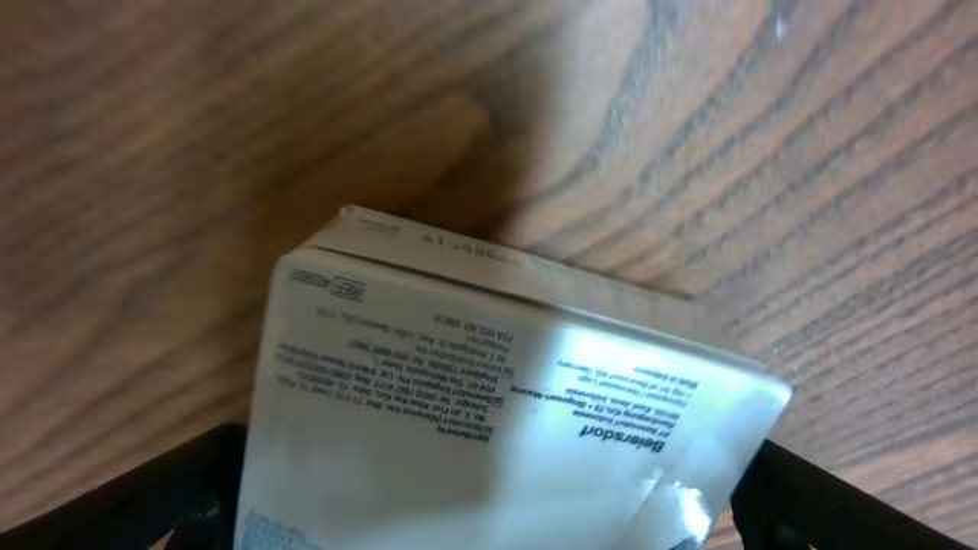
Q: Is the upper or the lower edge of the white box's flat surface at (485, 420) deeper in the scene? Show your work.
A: Normal (right, down, forward): x=0.01, y=0.28, z=-0.96
Result: lower
